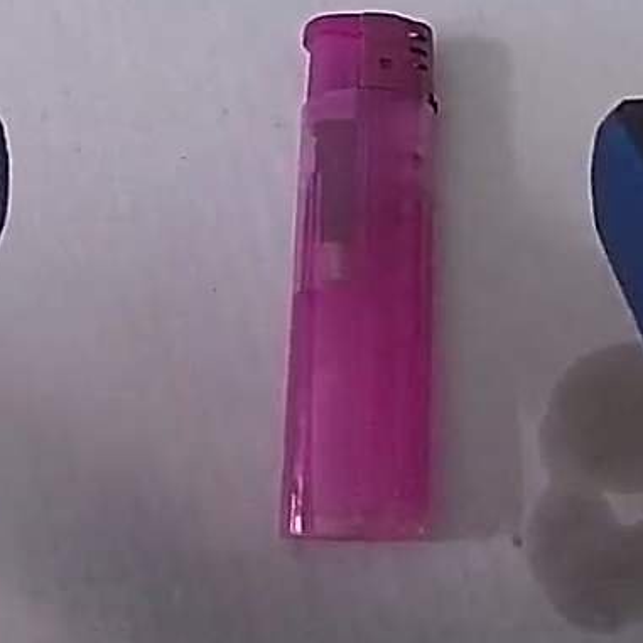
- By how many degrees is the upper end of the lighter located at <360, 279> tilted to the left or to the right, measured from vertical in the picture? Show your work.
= Ends: upper <360, 12>; lower <356, 542>
Result: 0 degrees.
